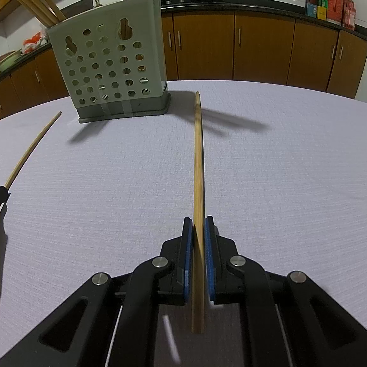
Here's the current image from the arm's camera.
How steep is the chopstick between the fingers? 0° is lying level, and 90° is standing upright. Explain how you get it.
Ends: upper column 198, row 91; lower column 198, row 333
Axis, lower to upper (right, down, forward): [0.05, -0.78, 0.62]
Up: [-0.09, -0.61, -0.78]
Result: 1 degree.

